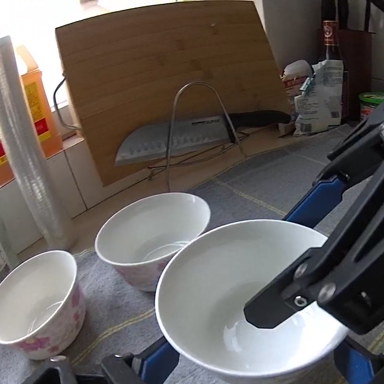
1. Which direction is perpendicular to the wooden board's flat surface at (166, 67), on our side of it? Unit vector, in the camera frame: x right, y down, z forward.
[0.42, -0.02, -0.91]
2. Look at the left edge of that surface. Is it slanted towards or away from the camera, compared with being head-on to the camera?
towards
